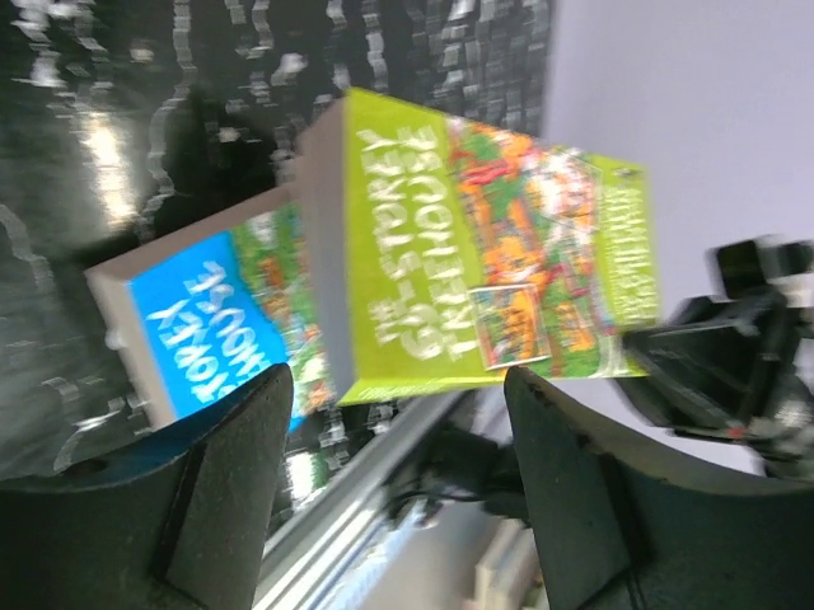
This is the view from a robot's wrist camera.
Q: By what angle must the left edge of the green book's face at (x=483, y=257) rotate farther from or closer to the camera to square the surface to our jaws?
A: Turn it 27° farther from the camera
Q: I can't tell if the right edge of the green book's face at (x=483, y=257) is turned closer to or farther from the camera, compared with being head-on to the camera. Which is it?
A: Farther from the camera
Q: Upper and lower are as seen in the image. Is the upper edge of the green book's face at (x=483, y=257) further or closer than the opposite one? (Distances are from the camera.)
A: Further
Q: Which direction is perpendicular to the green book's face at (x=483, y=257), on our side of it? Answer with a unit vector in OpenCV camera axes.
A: (0.46, -0.18, -0.87)
